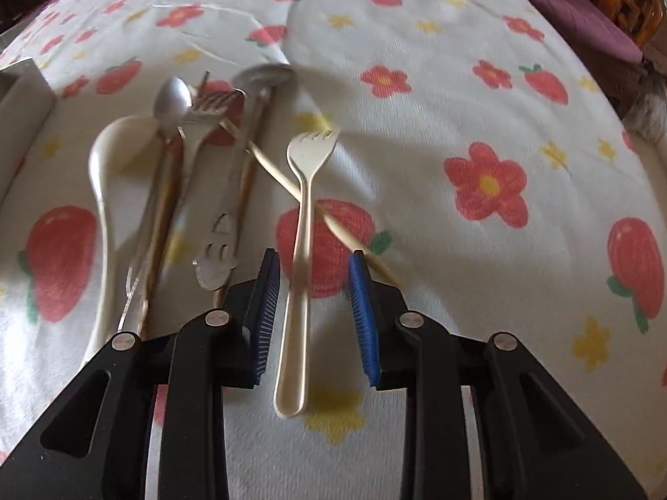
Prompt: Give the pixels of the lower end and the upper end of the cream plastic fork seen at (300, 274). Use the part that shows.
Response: (291, 418) and (309, 127)

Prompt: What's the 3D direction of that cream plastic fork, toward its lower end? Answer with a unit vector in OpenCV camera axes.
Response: (-0.02, 0.95, -0.30)

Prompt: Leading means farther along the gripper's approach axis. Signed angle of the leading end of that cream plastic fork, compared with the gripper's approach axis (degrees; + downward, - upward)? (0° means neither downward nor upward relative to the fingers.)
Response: -45

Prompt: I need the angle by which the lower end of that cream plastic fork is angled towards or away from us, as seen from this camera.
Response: towards by 16°

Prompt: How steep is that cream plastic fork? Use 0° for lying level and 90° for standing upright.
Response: 2°

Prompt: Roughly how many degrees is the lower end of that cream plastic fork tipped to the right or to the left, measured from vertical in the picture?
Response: left by 4°

